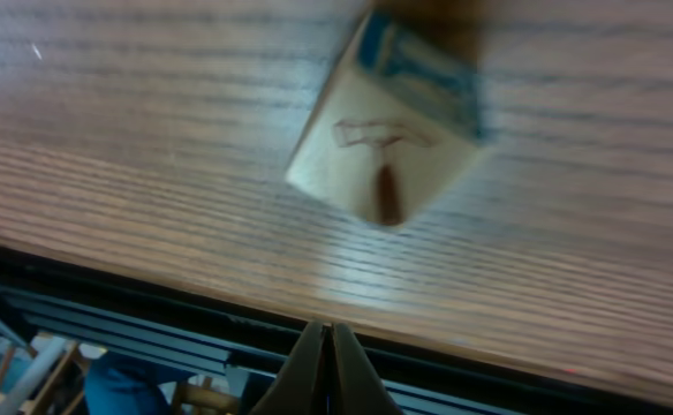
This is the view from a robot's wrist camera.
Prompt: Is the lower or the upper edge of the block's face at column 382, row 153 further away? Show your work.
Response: Normal (right, down, forward): x=-0.19, y=0.62, z=-0.76
Result: The lower edge

